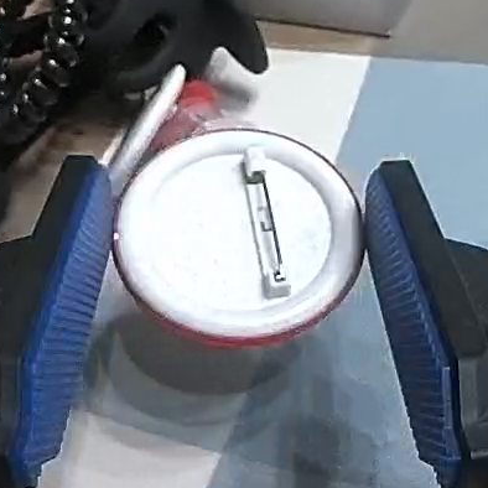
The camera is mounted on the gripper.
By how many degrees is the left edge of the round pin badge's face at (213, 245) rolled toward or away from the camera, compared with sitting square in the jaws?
0 degrees
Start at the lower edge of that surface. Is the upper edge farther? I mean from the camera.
Yes
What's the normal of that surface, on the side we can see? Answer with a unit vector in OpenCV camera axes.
[0.01, -0.38, -0.93]
